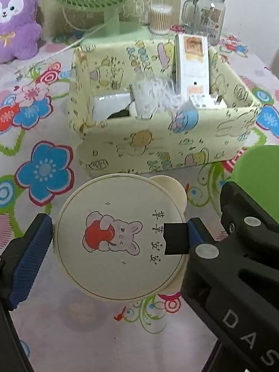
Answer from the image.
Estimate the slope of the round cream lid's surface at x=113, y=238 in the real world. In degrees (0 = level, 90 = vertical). 7°
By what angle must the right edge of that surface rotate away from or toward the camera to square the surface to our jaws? turn it away from the camera by 4°
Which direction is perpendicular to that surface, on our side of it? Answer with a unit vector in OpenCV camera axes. (0.04, -0.34, -0.94)
